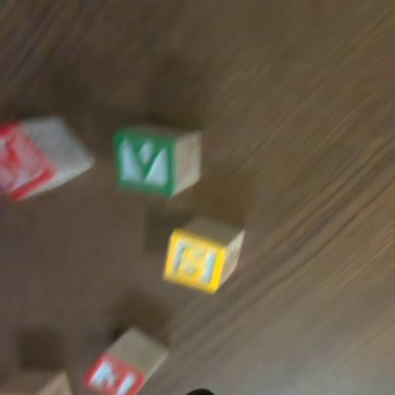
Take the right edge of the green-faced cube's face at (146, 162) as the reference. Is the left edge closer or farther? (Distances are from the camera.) farther
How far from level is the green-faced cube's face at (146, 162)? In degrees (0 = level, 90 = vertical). 1 degree
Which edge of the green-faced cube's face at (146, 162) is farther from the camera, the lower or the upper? lower
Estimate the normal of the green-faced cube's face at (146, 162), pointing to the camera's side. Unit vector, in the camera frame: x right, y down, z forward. [-0.42, 0.29, -0.86]
